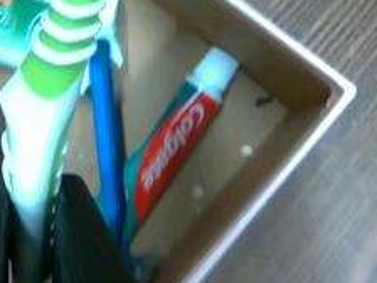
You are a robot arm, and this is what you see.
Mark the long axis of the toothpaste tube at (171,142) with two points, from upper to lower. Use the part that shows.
(227,53) and (114,233)
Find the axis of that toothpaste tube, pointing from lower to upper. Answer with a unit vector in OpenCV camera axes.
x=0.54, y=-0.84, z=-0.04
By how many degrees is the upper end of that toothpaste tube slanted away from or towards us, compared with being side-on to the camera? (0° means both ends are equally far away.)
3° towards
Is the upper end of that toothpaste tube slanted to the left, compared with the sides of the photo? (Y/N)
N
